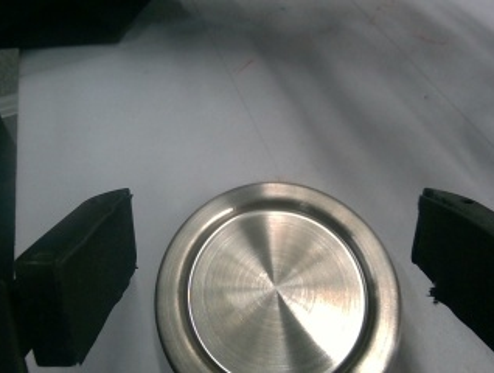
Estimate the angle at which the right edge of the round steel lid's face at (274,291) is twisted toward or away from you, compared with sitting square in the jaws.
3 degrees toward me
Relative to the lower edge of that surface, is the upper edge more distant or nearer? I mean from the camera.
more distant
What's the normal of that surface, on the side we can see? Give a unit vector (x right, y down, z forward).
x=-0.04, y=-0.51, z=-0.86
